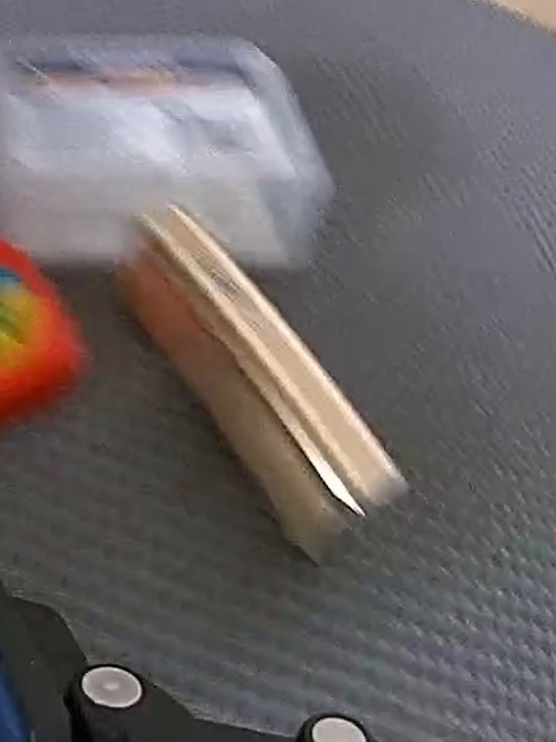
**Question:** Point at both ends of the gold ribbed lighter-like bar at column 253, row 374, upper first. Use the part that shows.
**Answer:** column 133, row 228 and column 362, row 527

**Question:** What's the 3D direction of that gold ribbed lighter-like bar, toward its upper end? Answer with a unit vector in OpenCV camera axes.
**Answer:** [-0.62, -0.73, 0.29]

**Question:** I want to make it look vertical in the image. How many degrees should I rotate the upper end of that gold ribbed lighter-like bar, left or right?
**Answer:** Turn it right by 37 degrees

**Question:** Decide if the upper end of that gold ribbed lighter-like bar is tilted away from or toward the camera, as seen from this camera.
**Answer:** Away from the camera

